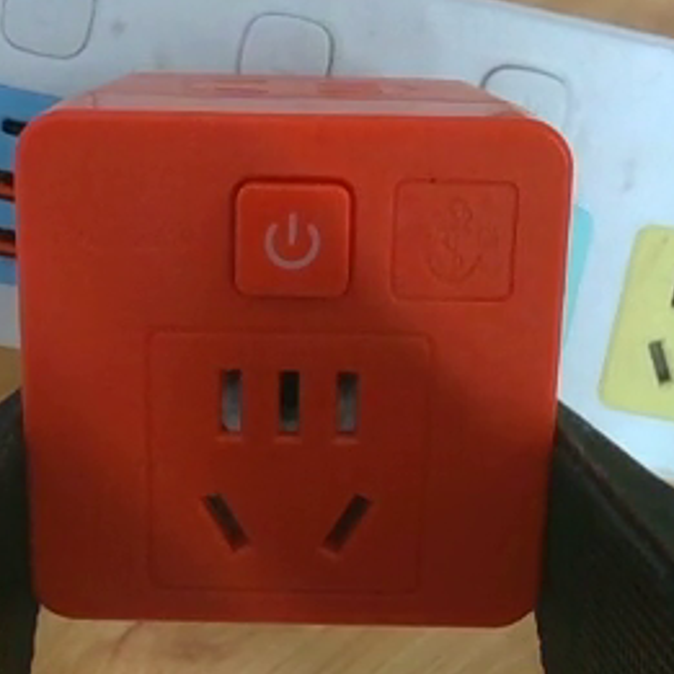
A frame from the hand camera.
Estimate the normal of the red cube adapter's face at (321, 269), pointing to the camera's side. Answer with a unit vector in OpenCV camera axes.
(0.02, 0.26, -0.96)
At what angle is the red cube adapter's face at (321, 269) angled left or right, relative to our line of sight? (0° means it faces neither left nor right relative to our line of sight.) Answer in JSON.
{"direction": "none", "degrees": 0}
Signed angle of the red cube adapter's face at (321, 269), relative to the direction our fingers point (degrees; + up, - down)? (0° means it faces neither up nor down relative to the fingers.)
39
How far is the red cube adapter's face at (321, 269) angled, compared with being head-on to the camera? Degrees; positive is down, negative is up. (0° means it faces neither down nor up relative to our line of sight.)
12
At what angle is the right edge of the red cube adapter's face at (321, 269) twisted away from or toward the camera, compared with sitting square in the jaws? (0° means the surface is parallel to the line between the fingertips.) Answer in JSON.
{"direction": "none", "degrees": 0}
